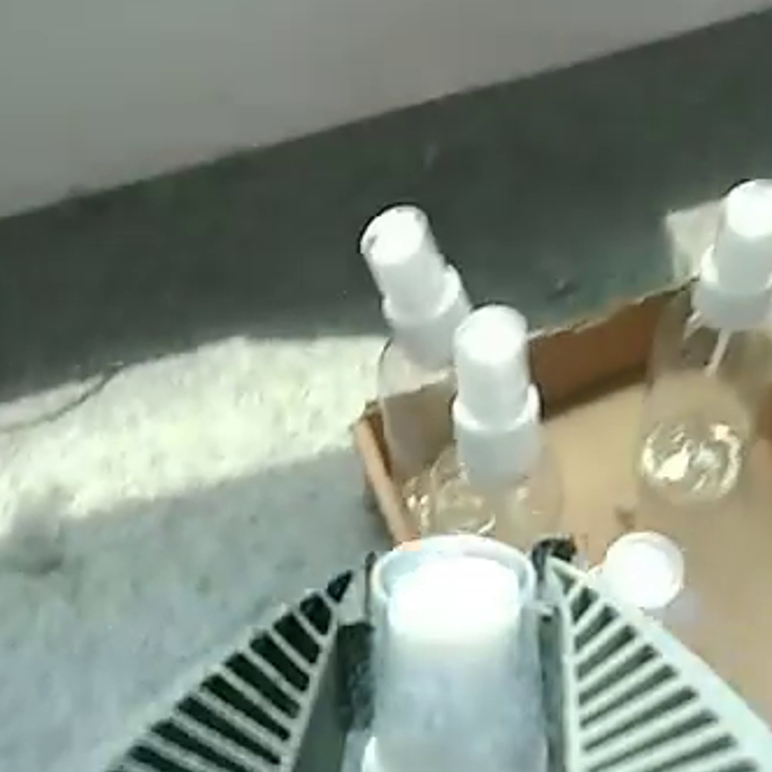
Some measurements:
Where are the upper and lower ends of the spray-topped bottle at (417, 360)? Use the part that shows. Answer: (418, 205) and (416, 512)
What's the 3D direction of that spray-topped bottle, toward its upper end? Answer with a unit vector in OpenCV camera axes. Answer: x=-0.02, y=-0.68, z=-0.74
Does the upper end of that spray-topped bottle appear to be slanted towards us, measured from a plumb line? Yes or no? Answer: no
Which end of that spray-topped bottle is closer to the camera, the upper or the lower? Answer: the upper end
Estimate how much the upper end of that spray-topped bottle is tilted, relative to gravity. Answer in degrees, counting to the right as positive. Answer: 7
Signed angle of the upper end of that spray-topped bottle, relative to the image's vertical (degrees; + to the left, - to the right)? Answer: 0
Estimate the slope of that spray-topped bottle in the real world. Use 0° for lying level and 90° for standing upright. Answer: 78°
